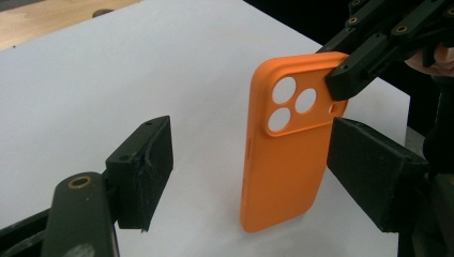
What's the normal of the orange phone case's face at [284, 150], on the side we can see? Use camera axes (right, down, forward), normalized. (0.38, 0.51, -0.77)
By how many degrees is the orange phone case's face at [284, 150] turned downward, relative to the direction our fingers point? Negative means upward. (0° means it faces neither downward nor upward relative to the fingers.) 16
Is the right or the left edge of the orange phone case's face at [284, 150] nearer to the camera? left
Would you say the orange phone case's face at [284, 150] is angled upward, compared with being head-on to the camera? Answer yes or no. no
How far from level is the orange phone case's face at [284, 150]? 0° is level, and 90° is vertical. 66°
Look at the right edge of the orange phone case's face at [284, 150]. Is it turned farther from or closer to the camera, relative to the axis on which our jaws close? farther
